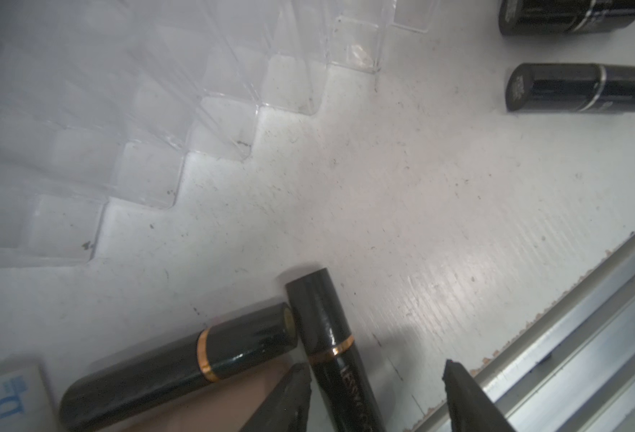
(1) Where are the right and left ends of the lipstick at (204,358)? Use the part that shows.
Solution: (294,322) and (59,419)
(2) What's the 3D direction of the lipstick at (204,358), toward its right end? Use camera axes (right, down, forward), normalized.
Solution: [0.95, -0.32, -0.03]
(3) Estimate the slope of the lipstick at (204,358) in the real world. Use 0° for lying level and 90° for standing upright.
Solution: 1 degree.
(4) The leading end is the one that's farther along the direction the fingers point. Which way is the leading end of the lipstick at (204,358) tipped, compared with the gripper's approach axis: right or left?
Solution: Right.
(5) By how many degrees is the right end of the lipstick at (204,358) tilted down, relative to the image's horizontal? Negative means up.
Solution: -23
